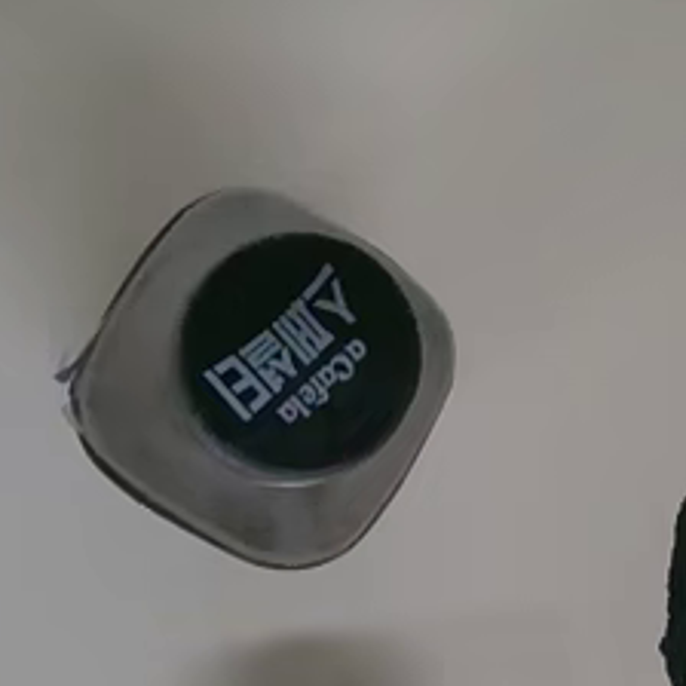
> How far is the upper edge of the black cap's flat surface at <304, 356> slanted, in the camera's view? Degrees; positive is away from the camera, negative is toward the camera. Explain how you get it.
Normal (right, down, forward): [0.14, -0.12, -0.98]
Result: 6
